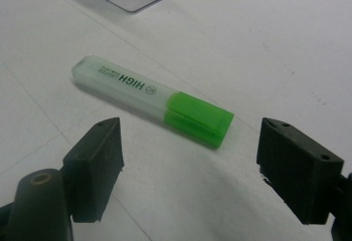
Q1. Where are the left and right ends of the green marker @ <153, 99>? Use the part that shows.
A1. <74, 64> and <226, 132>

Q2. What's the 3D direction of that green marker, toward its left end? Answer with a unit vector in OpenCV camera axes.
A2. [-0.88, -0.41, 0.23]

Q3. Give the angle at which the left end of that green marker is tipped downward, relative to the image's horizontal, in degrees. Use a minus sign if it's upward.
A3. -24

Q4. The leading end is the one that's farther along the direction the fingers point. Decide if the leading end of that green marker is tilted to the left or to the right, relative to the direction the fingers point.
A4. To the left.

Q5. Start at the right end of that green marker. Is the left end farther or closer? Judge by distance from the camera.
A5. Farther.

